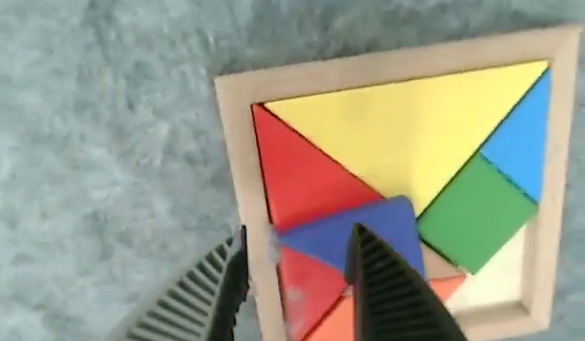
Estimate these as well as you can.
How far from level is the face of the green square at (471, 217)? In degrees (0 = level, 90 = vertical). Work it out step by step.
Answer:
Normal (right, down, forward): (0.02, 0.26, -0.96)
Up: (0.01, 0.27, -0.96)
Result: 1°.
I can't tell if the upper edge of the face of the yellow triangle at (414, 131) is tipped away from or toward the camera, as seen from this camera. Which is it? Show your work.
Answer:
Normal (right, down, forward): (0.04, 0.30, -0.95)
Result: Toward.
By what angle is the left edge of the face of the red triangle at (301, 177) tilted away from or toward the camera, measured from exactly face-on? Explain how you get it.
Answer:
Normal (right, down, forward): (0.05, 0.25, -0.97)
Result: 4° toward.
